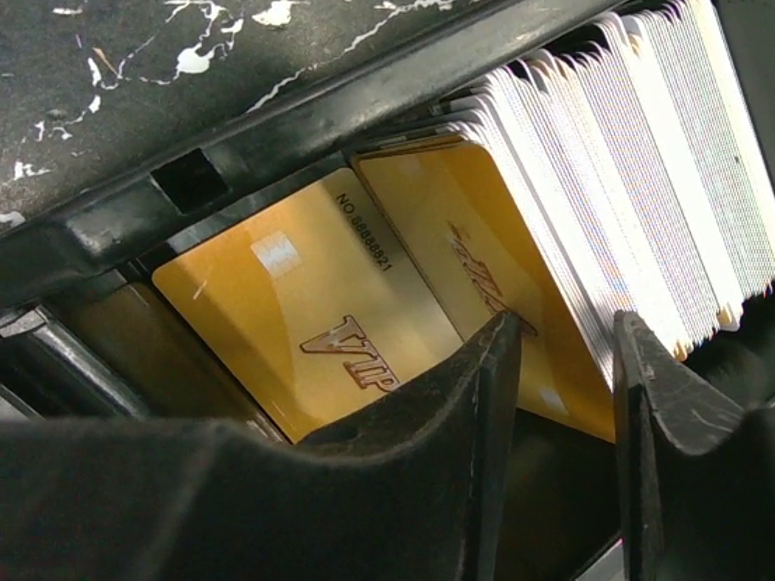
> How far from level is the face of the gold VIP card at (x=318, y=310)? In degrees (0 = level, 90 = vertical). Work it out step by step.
Normal (right, down, forward): (0.17, 0.28, -0.94)
Up: (0.18, 0.27, -0.94)
Result: 1°
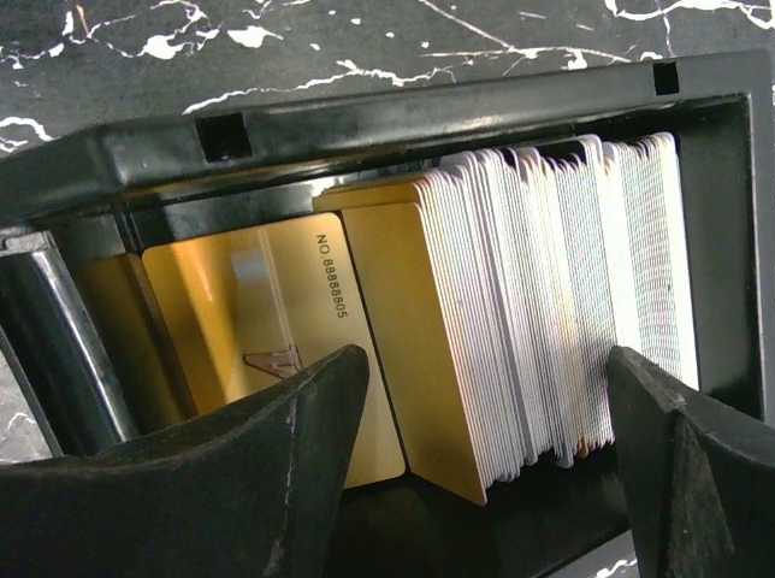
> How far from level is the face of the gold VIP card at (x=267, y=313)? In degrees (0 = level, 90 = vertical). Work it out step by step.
Normal (right, down, forward): (0.16, 0.16, -0.97)
Up: (0.21, 0.16, -0.96)
Result: 3°
